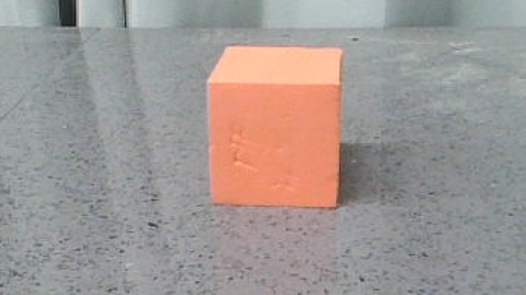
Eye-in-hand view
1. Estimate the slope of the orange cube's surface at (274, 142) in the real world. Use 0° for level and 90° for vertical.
90°
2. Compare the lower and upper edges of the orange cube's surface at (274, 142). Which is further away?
lower
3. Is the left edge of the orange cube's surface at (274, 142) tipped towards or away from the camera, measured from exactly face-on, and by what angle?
5° away
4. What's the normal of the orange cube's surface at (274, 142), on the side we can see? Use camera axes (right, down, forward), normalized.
(-0.09, 0.39, -0.91)
